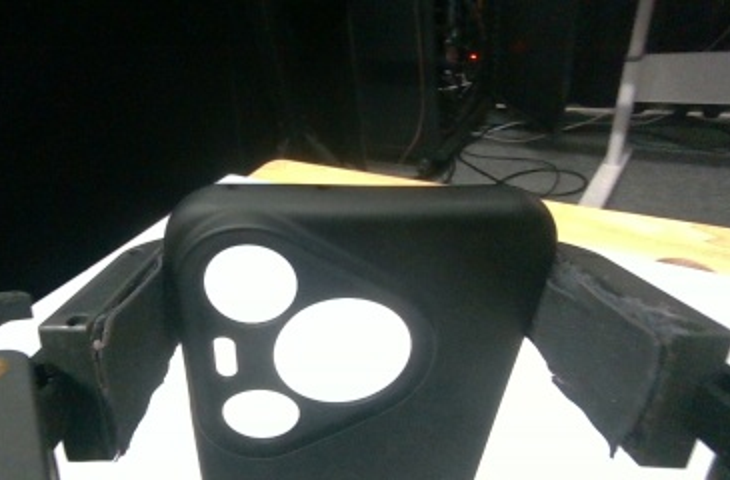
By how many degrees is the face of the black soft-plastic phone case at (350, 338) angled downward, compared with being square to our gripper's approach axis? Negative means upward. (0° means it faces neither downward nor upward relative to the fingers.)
4
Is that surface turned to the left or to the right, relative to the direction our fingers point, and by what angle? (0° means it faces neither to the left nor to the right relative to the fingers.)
2° to the right
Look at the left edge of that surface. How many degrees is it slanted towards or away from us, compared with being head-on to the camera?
8° towards us
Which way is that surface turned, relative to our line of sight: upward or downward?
Downward
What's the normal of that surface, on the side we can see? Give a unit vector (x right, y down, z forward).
x=0.15, y=0.37, z=-0.92
